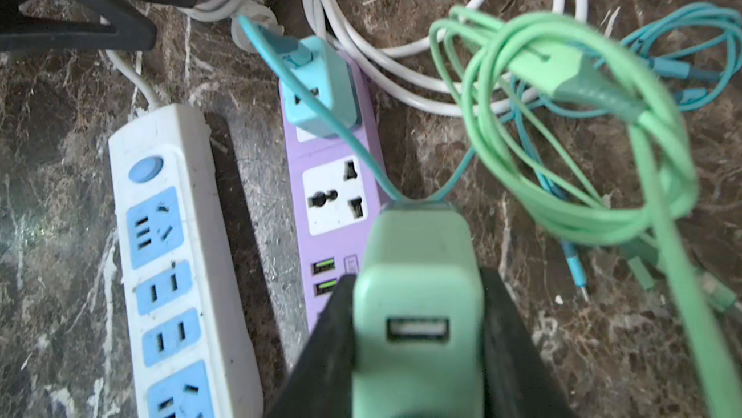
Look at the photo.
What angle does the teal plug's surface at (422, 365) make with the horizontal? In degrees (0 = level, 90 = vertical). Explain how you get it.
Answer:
Normal (right, down, forward): (-0.10, 0.33, -0.94)
Up: (-0.28, -0.04, -0.96)
Result: 23°
